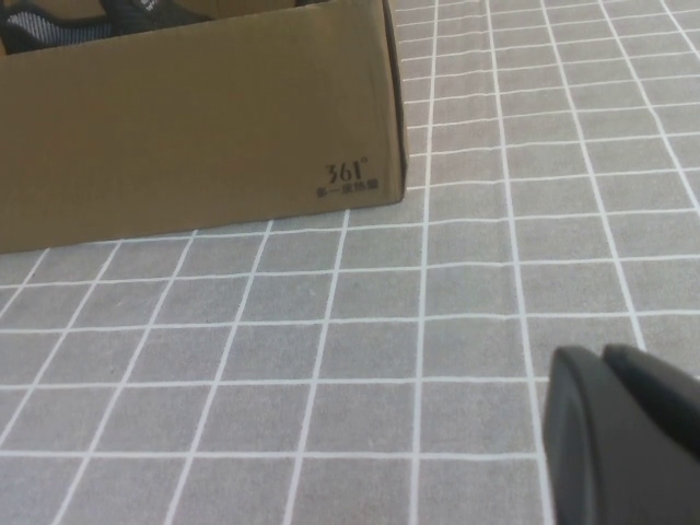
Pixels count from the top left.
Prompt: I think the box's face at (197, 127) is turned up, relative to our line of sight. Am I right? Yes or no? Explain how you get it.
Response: Normal (right, down, forward): x=0.01, y=0.69, z=-0.73
Result: No.

